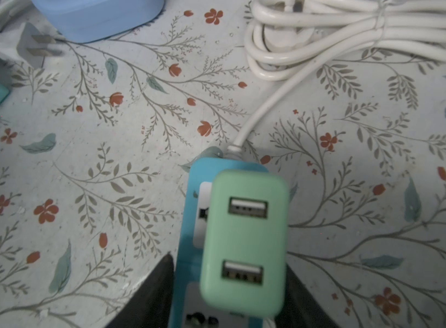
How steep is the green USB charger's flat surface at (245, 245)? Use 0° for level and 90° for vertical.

1°

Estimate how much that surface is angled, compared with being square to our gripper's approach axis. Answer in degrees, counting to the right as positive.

-3

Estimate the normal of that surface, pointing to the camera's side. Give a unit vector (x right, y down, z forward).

[-0.04, -0.18, -0.98]

